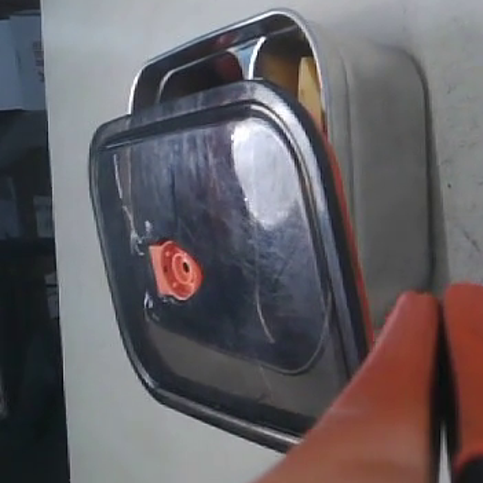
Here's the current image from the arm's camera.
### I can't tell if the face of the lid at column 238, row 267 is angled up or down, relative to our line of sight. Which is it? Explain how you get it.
Normal (right, down, forward): (-0.84, 0.18, -0.51)
Result: down

